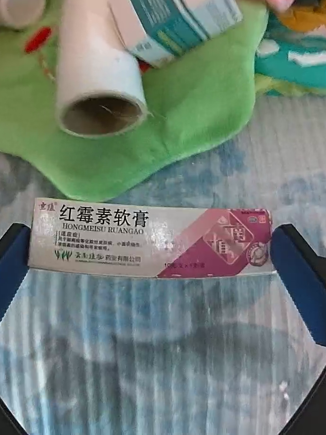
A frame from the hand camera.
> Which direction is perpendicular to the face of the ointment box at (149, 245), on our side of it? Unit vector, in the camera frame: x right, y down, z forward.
x=0.15, y=-0.13, z=-0.98
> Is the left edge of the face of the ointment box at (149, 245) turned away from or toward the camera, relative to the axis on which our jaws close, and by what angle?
7° toward
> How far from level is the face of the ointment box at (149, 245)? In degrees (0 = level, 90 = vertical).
10°
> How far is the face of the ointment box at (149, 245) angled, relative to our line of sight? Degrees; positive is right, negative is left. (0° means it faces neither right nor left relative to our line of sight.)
6
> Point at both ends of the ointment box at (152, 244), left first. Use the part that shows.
(31, 230) and (274, 245)
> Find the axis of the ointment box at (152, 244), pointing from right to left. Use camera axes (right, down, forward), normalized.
x=-0.99, y=-0.07, z=-0.14
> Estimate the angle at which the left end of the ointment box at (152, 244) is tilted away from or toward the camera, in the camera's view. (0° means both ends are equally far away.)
8° toward
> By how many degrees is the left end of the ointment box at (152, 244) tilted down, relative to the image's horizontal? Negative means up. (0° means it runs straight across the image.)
-3
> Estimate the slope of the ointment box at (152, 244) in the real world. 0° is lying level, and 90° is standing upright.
9°
